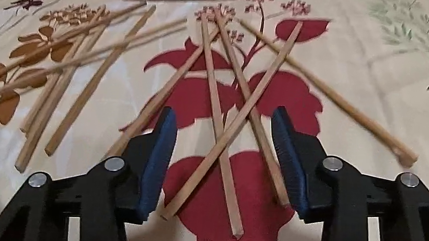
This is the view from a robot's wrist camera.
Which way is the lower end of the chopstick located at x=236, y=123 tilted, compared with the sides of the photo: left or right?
left
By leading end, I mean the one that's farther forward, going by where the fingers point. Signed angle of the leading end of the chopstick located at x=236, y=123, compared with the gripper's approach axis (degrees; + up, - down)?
20
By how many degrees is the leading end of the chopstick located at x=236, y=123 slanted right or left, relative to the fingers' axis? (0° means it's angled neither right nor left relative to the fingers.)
31° right
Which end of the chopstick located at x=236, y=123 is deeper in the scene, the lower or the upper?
the upper end
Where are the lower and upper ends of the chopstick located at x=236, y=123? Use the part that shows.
x=164, y=218 and x=302, y=23
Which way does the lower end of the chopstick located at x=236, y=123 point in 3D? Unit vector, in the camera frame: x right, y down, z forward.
(-0.52, 0.66, -0.54)
